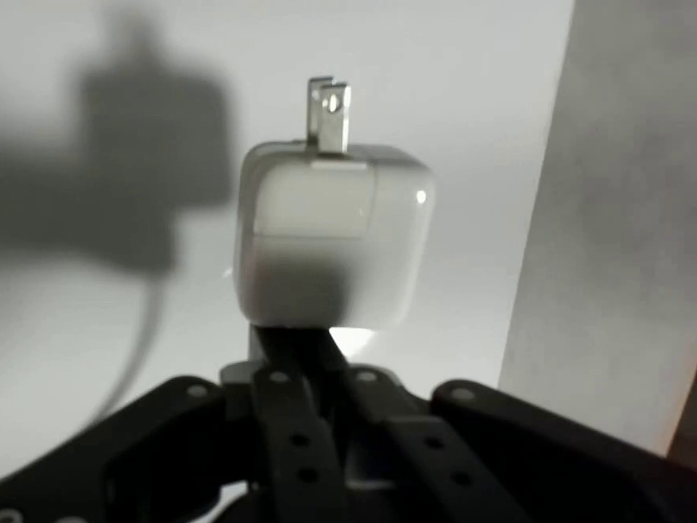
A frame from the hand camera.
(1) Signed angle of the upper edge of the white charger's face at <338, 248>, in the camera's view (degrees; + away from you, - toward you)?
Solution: -22
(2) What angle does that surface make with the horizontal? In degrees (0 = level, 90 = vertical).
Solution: 16 degrees
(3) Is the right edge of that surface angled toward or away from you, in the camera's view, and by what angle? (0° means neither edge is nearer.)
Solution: 15 degrees away from me
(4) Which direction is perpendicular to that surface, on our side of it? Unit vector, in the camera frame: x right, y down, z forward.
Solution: (0.26, 0.39, -0.89)
